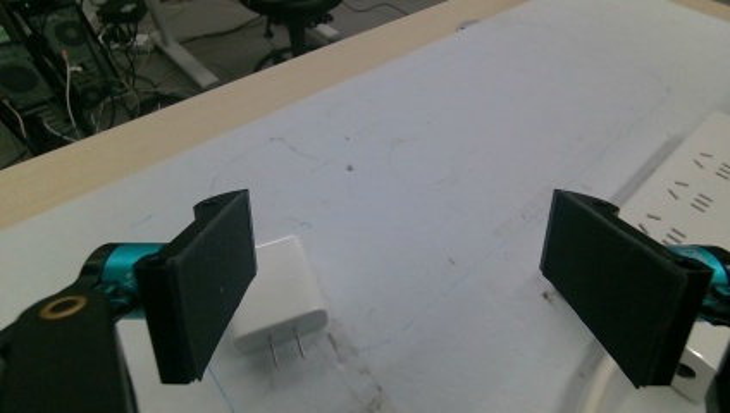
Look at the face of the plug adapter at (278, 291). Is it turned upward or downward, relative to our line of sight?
up
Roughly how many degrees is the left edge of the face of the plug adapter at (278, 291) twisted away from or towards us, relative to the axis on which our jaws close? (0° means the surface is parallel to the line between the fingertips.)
2° towards
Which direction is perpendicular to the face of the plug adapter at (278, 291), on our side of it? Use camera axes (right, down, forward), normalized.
(0.03, -0.62, -0.79)
